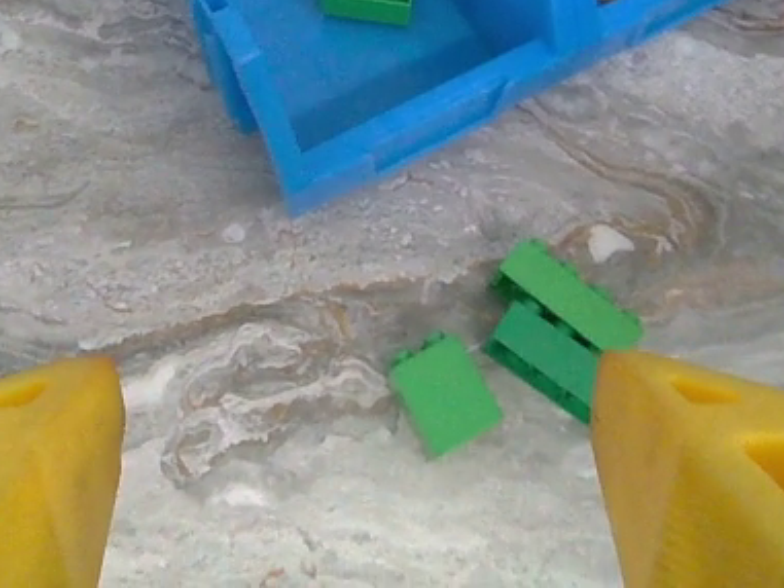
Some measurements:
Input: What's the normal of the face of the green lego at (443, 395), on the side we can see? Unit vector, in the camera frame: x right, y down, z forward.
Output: [0.05, -0.23, -0.97]
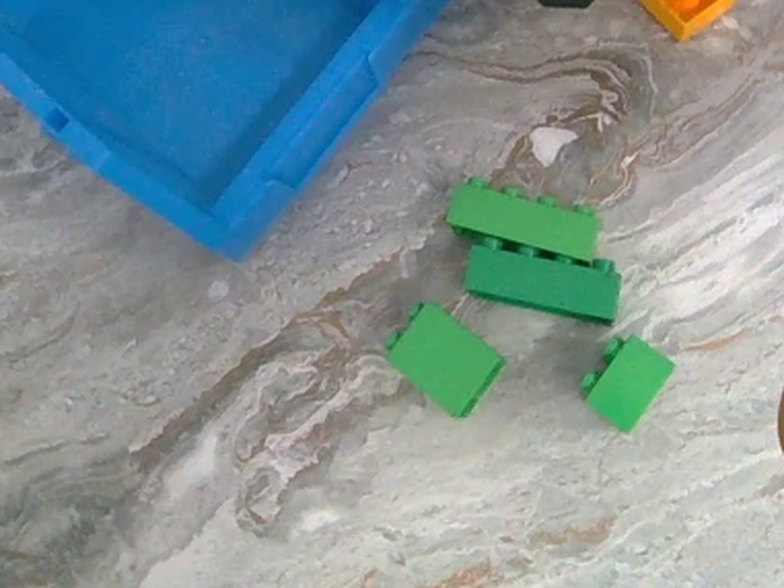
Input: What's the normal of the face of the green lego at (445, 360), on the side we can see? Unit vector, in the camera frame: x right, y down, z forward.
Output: [-0.22, -0.11, -0.97]
